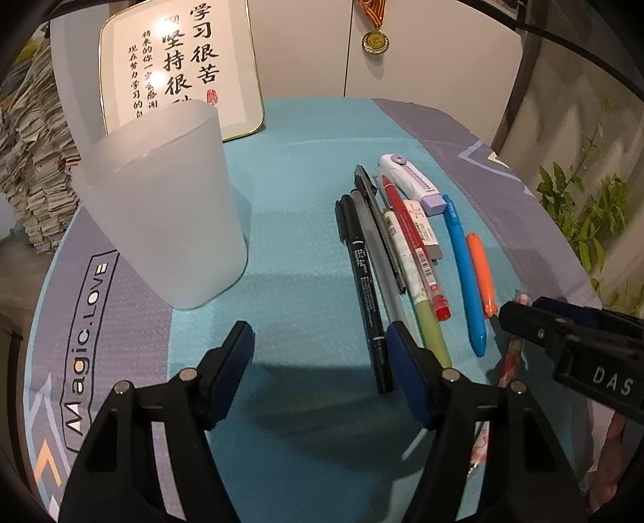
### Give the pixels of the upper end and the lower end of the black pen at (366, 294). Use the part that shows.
(342, 195) and (386, 393)

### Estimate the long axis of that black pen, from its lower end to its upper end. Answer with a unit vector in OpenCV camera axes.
(-0.11, -0.82, 0.56)

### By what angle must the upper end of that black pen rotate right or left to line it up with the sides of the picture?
turn it right by 13 degrees

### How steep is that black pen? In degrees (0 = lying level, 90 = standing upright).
1 degree

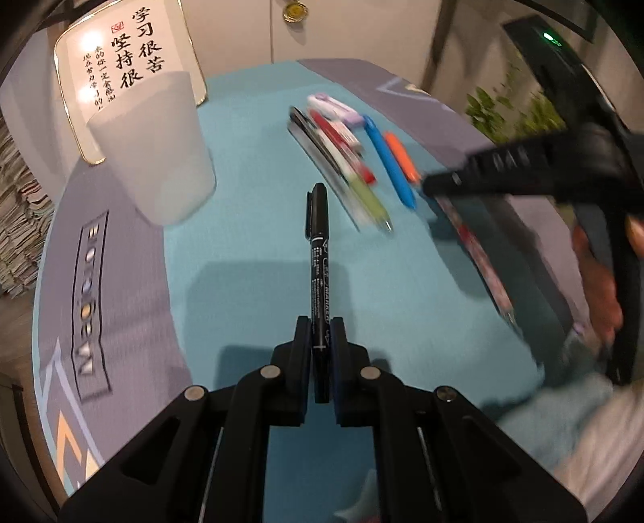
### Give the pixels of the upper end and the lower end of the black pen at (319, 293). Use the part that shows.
(315, 182) and (323, 402)

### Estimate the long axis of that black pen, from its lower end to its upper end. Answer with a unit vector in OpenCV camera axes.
(-0.04, -0.86, 0.50)

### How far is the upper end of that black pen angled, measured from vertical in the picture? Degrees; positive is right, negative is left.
-2

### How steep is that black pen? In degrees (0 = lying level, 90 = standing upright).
0 degrees

